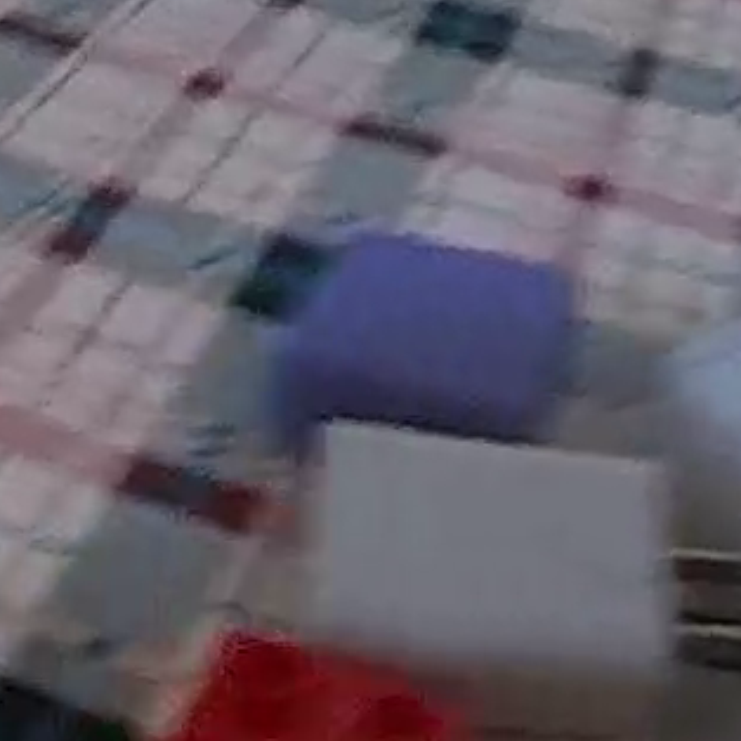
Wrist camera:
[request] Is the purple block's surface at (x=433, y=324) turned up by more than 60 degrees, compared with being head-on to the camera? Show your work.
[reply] Normal (right, down, forward): [0.06, -0.75, -0.66]
Result: No.
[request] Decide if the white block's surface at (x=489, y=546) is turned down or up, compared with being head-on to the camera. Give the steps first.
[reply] Normal (right, down, forward): [0.11, -0.66, -0.74]
Result: Up.
